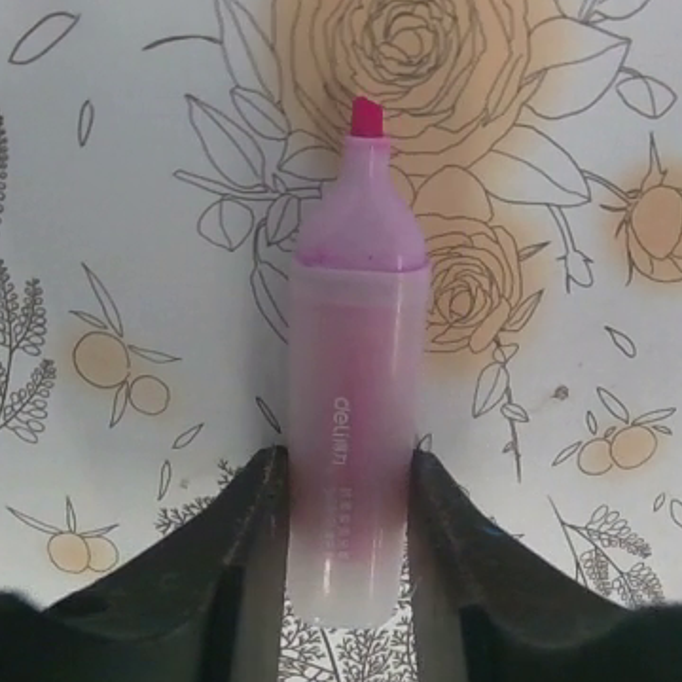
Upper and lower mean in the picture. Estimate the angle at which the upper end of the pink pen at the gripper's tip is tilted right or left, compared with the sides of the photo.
right by 3°
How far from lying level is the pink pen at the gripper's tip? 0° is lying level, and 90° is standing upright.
3°
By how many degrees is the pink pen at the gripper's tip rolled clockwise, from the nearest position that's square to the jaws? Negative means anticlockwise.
3
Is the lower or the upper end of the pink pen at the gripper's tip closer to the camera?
upper
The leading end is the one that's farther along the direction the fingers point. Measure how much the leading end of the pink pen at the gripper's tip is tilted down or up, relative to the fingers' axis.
up by 63°
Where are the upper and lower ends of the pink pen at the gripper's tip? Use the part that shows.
[369, 99] and [344, 629]
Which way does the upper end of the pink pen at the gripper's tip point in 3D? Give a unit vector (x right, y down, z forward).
(0.04, -0.94, -0.35)
